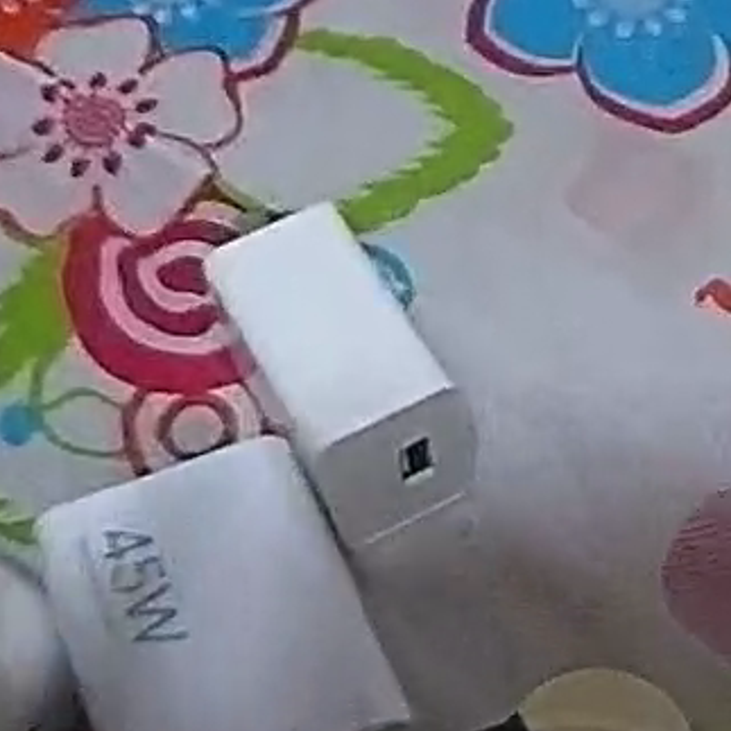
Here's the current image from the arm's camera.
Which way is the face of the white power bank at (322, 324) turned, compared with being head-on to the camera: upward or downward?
up
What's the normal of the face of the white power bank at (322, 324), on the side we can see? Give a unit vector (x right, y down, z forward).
x=-0.14, y=-0.51, z=-0.85
